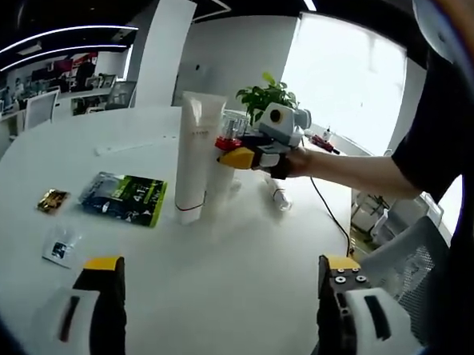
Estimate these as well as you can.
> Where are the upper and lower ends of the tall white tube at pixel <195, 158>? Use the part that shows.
<206, 93> and <187, 224>
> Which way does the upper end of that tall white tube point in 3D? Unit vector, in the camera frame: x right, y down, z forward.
x=0.24, y=-0.85, z=-0.47
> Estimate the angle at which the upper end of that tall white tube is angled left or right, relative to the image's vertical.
Right by 8°
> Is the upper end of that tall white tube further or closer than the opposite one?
Closer
